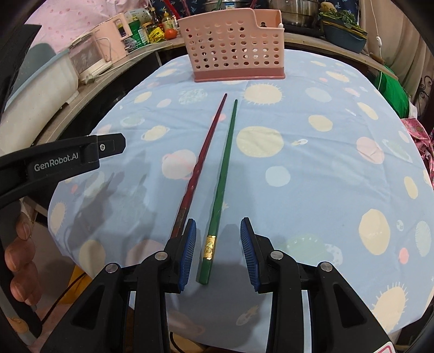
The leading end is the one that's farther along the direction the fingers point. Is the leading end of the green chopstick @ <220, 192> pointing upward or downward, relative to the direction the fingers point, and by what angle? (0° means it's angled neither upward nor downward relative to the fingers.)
44° upward.
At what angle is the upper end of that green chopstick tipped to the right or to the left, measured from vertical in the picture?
10° to the right.
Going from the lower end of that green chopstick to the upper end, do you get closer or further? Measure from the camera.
Further.
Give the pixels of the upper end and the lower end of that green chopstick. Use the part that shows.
<236, 99> and <202, 284>
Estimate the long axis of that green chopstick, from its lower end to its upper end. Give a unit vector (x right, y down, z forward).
x=0.17, y=-0.82, z=0.54
